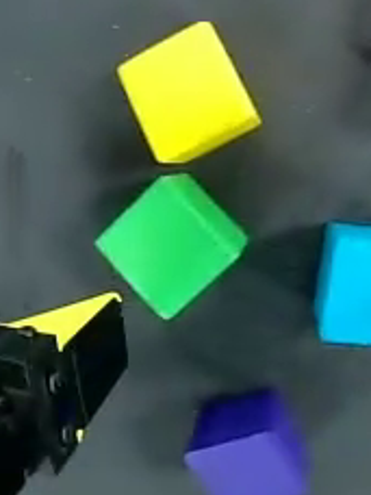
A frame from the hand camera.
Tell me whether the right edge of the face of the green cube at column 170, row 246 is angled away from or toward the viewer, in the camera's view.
Toward the viewer.
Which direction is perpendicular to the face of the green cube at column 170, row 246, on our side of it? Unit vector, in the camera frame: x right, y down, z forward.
x=-0.21, y=0.16, z=-0.96
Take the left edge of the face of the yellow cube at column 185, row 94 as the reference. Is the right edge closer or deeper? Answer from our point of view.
Closer.
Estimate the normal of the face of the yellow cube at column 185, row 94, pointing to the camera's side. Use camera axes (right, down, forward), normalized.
x=-0.24, y=0.17, z=-0.96
